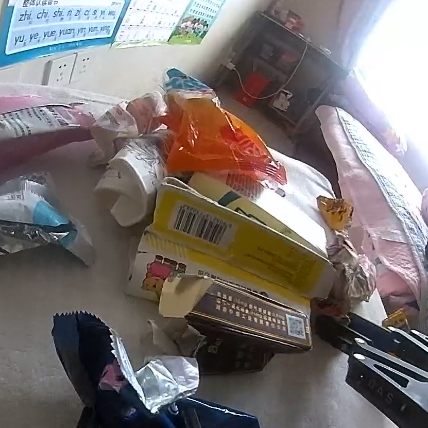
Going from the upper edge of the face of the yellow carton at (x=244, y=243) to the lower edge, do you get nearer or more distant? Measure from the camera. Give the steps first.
Normal (right, down, forward): x=0.23, y=0.15, z=-0.96
Result: More distant
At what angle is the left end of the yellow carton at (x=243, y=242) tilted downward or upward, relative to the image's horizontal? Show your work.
Ends: left (x=152, y=205); right (x=330, y=288)
Result: 25° up
